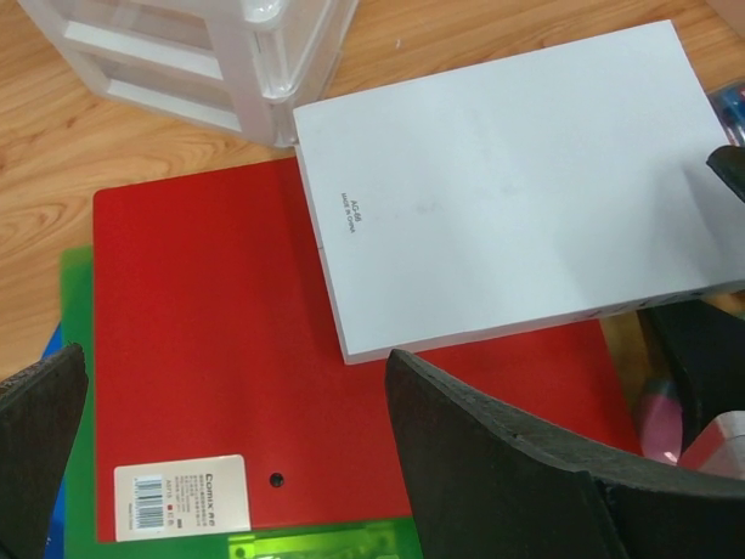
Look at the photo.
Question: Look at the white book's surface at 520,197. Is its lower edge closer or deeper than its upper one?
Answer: closer

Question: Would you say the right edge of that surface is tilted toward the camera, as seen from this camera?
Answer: nope

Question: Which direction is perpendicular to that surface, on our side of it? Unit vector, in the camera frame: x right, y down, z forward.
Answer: (0.09, -0.27, -0.96)

